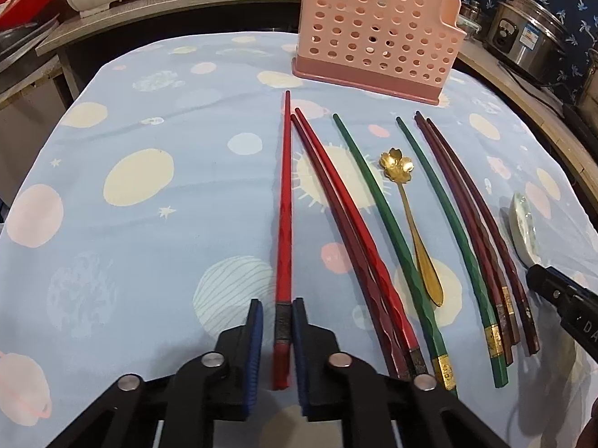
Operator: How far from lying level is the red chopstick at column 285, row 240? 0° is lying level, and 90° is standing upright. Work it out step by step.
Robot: Ends: upper column 287, row 90; lower column 280, row 390
Axis, lower to upper (right, down, forward): (-0.01, -0.81, 0.59)
Up: (0.14, -0.57, -0.81)
Result: 1 degree.
